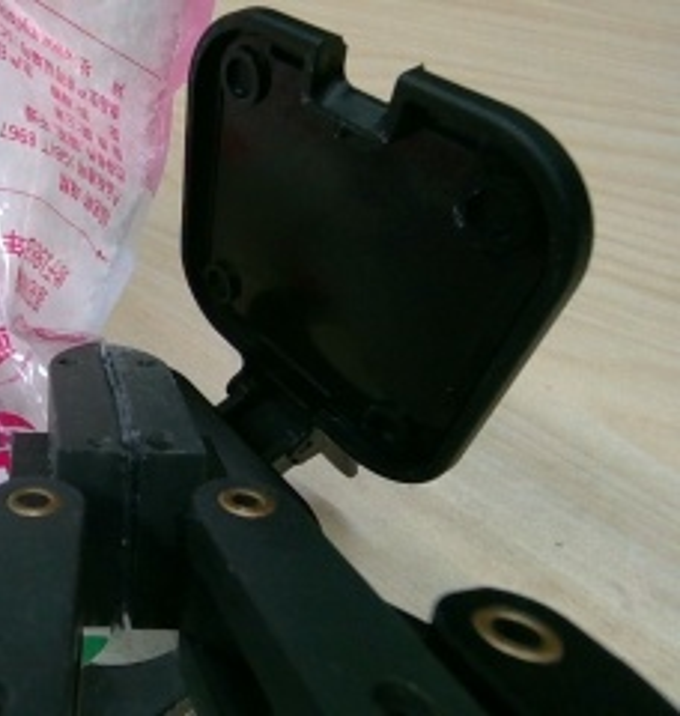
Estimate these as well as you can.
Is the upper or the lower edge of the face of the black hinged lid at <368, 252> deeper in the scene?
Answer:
the lower edge
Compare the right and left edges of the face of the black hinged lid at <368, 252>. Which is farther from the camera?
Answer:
the left edge
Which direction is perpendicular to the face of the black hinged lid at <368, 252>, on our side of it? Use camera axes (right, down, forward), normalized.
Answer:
x=-0.71, y=0.44, z=-0.55
